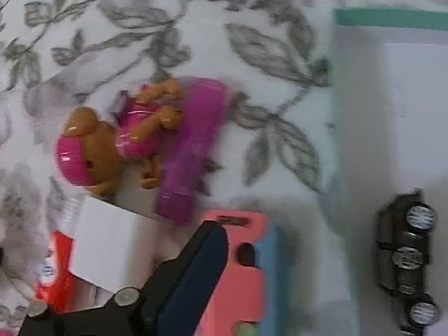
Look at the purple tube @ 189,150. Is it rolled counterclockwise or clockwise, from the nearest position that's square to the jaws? Clockwise.
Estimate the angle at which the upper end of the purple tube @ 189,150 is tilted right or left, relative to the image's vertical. 17° right.
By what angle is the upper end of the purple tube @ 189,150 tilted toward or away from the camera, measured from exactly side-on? 12° away from the camera.
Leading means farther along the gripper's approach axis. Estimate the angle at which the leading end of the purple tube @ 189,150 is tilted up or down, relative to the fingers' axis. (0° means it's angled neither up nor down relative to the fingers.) 53° up.
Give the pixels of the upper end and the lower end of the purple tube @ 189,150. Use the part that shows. 213,79 and 170,222
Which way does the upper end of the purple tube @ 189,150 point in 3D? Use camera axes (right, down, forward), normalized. x=0.27, y=-0.95, z=0.19
